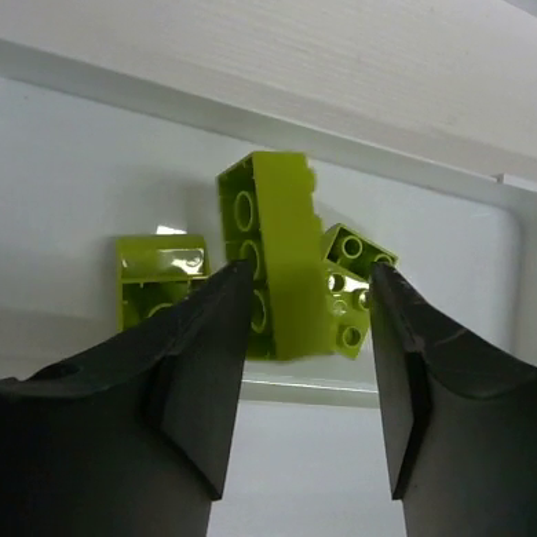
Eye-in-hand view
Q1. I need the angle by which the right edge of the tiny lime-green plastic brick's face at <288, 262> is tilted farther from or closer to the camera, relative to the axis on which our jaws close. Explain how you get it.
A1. Normal (right, down, forward): [0.21, -0.22, -0.95]
Line between the fingertips: [0.99, 0.00, -0.13]
Result: farther from the camera by 20°

